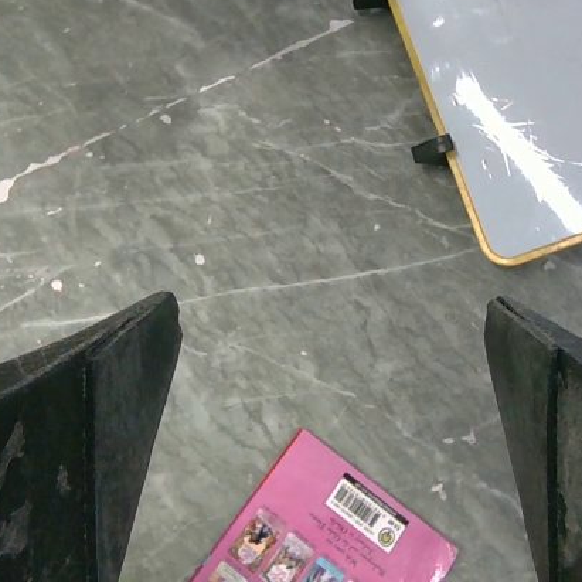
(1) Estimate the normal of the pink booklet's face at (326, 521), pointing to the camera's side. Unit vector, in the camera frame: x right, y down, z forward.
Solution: (0.05, -0.20, -0.98)
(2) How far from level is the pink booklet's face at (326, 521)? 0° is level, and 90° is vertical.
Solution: 2°.
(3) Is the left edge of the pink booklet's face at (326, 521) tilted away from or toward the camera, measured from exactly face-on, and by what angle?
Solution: 6° toward the camera.
